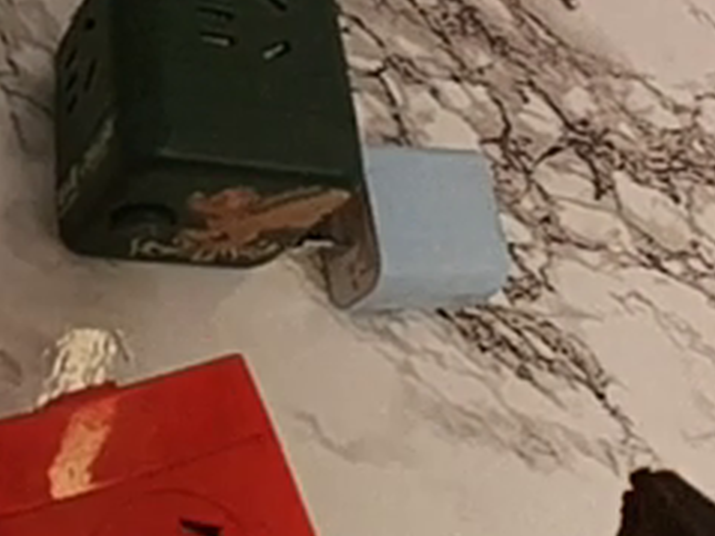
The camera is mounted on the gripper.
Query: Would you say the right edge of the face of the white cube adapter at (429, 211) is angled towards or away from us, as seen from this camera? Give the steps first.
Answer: Normal (right, down, forward): (0.50, -0.34, -0.79)
Result: away from us
